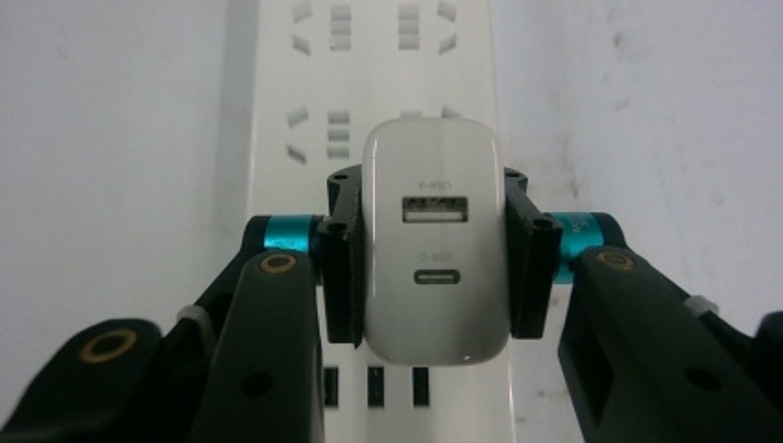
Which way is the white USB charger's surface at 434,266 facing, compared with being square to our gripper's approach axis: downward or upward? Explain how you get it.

Normal (right, down, forward): [-0.01, -0.10, -1.00]
Fingers: [-0.01, -0.31, 0.95]
Result: Up

